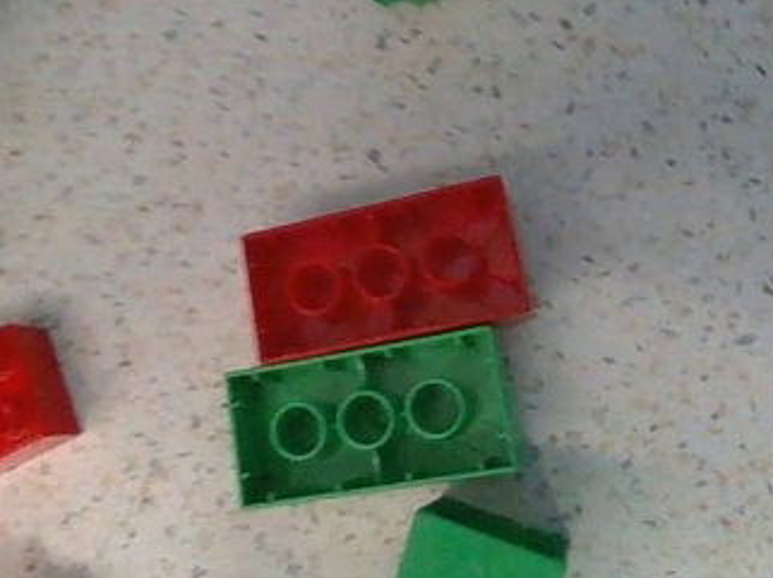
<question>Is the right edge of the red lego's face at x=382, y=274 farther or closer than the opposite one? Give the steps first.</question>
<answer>Normal (right, down, forward): x=-0.16, y=-0.01, z=-0.99
Result: Closer.</answer>
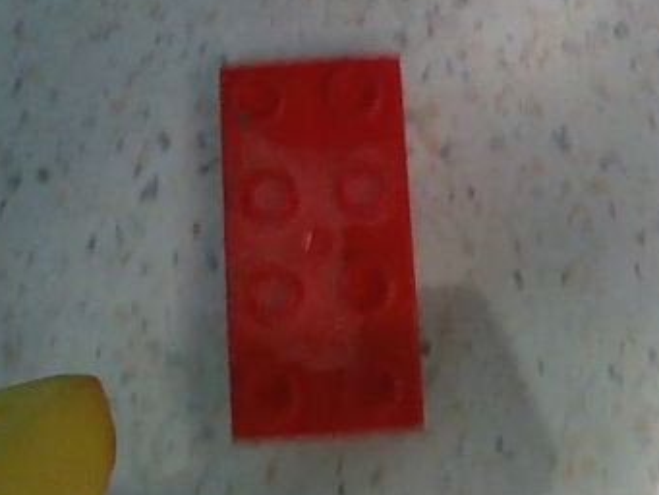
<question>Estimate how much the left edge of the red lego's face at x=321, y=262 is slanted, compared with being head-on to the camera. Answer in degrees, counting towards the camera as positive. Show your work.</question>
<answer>Normal (right, down, forward): x=-0.11, y=0.02, z=-0.99
Result: -7</answer>
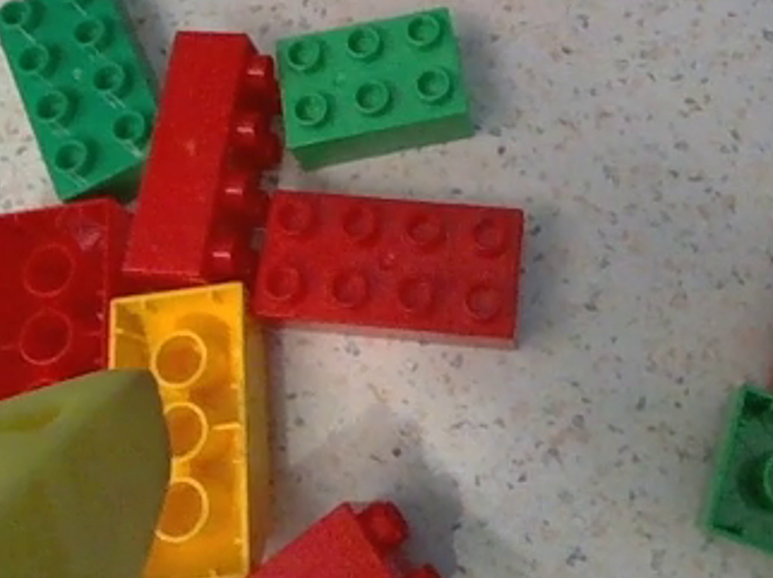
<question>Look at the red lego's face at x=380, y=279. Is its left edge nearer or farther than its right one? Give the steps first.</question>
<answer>Normal (right, down, forward): x=-0.14, y=-0.20, z=-0.97
Result: Farther.</answer>
